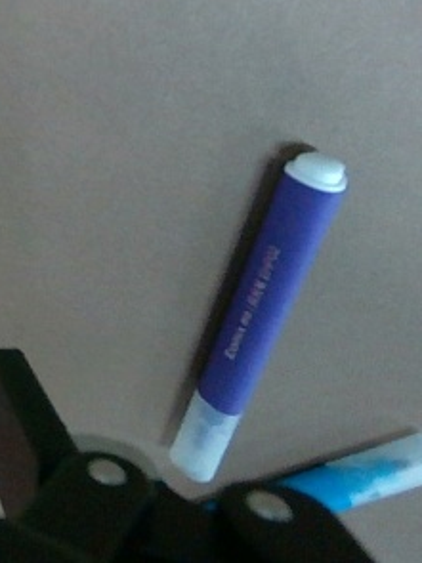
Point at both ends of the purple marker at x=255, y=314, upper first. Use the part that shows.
x=319, y=153 and x=189, y=477
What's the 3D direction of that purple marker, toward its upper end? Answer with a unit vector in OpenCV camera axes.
x=0.28, y=-0.77, z=-0.58
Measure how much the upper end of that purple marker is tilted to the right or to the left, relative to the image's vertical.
To the right by 22 degrees.
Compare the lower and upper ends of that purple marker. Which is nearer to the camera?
The upper end.
